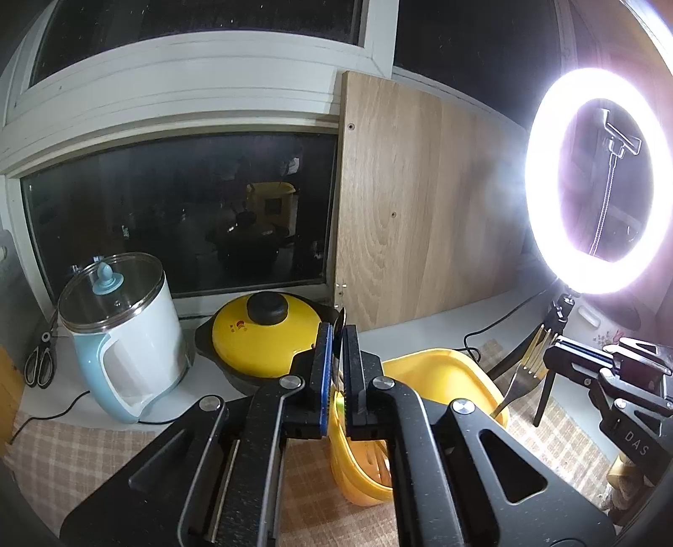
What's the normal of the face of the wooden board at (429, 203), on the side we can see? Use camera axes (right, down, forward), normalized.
[0.37, 0.39, -0.84]
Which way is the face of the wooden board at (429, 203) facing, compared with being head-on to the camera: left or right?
right
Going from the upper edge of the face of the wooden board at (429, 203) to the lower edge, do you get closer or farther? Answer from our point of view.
farther
